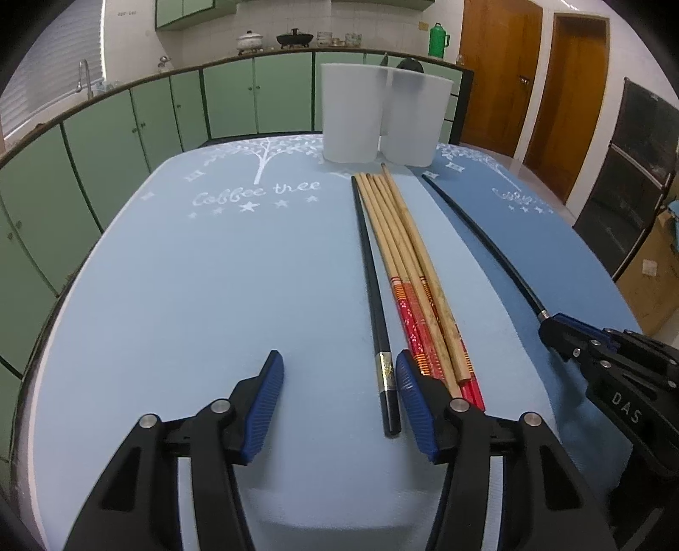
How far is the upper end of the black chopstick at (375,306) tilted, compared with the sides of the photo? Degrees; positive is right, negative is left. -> -9
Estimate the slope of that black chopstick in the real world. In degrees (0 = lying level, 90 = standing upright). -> 1°.
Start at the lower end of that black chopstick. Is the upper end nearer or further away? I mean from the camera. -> Further away.
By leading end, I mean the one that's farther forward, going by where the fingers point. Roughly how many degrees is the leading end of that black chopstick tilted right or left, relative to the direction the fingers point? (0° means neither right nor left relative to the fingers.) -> Left by 2°.
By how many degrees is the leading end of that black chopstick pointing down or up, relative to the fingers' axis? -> Up by 34°.
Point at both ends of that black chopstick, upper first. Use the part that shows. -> (352,176) and (392,436)
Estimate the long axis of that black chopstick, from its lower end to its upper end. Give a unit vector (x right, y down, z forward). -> (-0.04, -0.73, 0.68)
